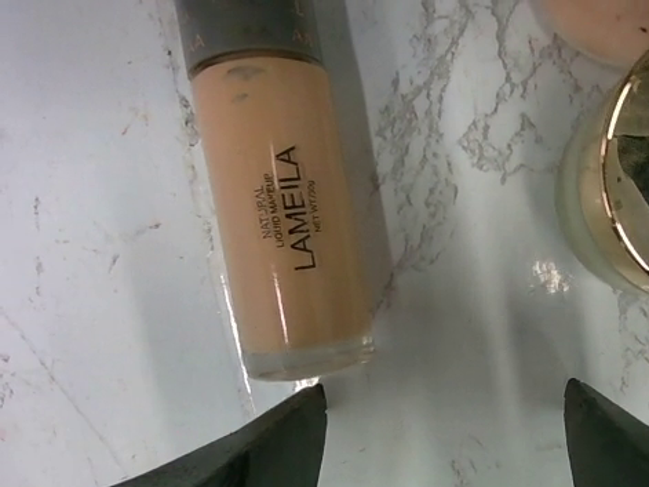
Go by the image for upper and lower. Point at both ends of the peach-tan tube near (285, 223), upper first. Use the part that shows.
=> (257, 50) and (310, 376)
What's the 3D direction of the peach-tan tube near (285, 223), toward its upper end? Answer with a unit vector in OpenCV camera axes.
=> (-0.14, -0.99, 0.05)
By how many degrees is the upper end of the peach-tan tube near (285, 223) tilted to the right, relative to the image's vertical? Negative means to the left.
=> -9
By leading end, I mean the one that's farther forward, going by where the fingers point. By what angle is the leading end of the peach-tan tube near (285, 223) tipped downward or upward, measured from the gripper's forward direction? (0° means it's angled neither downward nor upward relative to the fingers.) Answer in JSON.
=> {"direction": "up", "degrees": 48}
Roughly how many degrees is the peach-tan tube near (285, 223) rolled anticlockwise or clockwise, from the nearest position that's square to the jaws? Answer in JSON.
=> {"direction": "anticlockwise", "degrees": 9}
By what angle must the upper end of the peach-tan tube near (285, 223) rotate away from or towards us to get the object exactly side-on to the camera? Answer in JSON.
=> {"turn": "towards", "degrees": 6}
